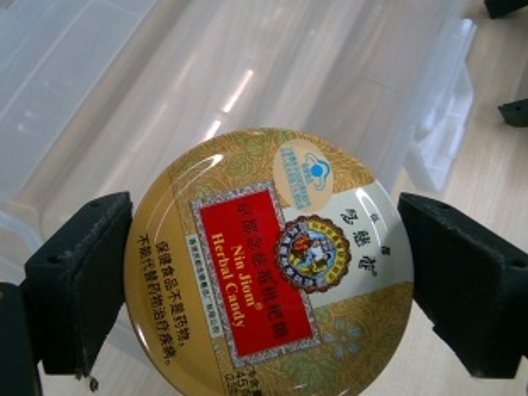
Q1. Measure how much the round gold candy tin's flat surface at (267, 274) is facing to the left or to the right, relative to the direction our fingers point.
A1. 0°

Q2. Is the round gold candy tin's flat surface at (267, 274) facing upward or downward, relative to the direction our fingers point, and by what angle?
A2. 26° upward

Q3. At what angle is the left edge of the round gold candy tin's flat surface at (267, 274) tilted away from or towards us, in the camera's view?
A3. 6° towards us

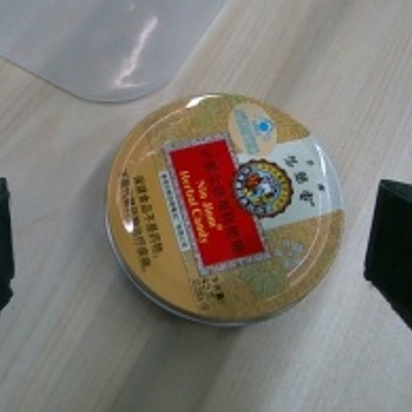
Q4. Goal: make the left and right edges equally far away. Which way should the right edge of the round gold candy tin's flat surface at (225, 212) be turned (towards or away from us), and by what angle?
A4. turn it 10° towards us

